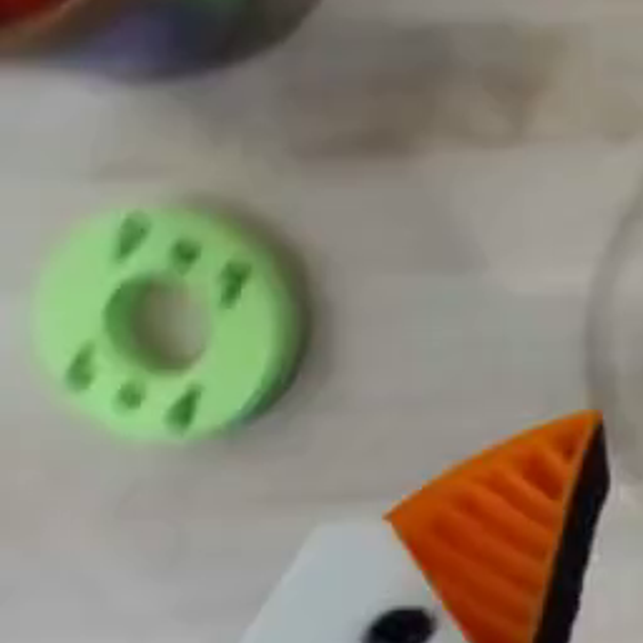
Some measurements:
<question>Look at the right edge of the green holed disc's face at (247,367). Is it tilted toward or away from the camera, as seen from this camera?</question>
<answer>Toward the camera</answer>
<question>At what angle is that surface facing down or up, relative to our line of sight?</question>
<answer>9 deg down</answer>
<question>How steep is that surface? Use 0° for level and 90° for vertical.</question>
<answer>0 deg</answer>
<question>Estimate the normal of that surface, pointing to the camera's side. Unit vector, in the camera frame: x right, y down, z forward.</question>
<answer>[-0.38, 0.10, -0.92]</answer>
